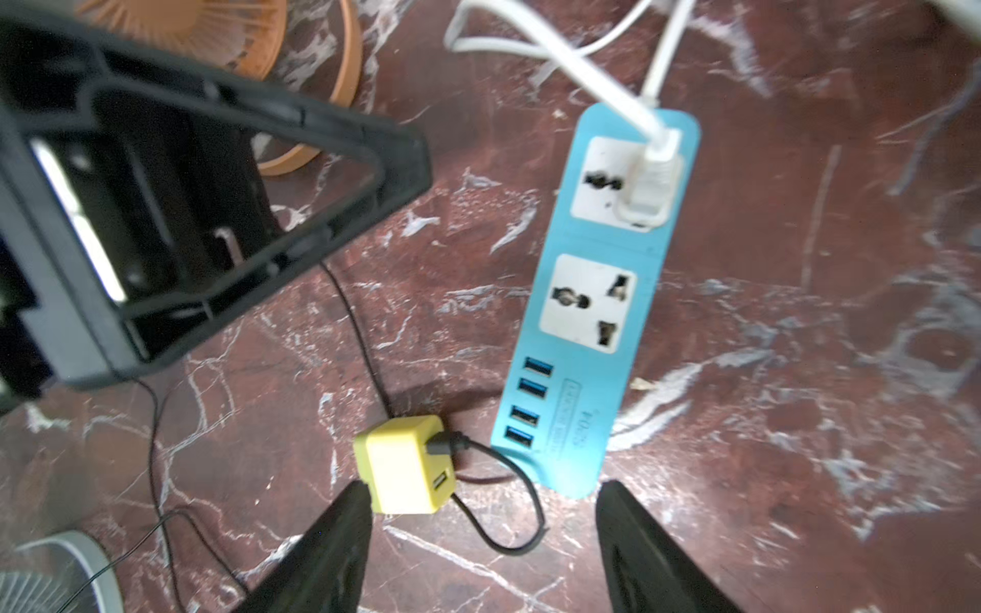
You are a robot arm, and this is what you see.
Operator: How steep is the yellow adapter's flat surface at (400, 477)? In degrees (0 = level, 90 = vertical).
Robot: 7 degrees
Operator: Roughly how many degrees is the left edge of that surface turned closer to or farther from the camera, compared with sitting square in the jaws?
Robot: 18 degrees farther
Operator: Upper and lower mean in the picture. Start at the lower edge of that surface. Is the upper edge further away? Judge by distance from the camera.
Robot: no
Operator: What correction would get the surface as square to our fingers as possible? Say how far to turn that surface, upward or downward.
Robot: turn it 21 degrees down
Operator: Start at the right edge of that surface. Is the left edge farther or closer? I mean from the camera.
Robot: farther
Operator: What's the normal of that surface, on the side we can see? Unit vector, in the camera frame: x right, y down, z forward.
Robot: [-0.29, 0.10, -0.95]
